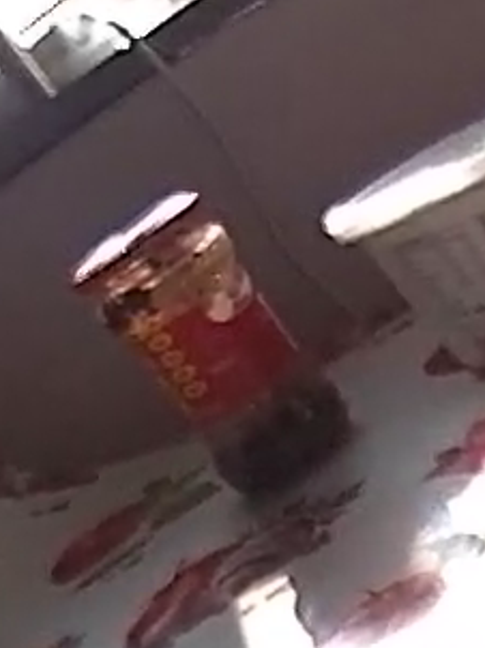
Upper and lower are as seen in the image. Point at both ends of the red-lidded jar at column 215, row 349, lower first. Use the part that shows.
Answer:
column 306, row 475 and column 125, row 224
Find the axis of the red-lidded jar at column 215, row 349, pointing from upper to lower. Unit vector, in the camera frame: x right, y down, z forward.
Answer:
(0.56, 0.81, 0.20)
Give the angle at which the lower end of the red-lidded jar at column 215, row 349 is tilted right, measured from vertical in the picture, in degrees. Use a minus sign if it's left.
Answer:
36
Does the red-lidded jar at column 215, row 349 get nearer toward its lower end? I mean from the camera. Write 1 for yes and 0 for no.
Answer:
0
